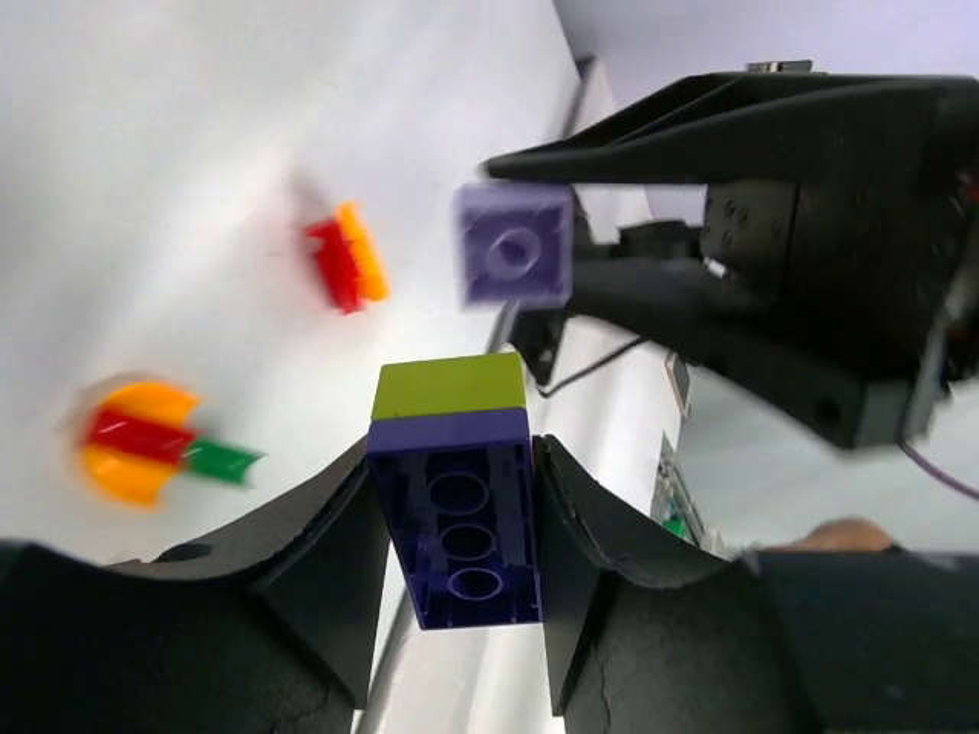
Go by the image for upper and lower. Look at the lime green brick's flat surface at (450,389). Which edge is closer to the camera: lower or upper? Lower.
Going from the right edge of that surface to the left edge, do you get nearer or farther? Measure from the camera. Farther.
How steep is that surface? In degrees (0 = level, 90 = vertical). 79°.
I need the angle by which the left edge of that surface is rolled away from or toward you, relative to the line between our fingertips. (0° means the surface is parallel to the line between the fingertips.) Away by 8°.
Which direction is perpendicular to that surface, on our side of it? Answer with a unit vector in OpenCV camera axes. x=-0.13, y=-0.78, z=-0.61
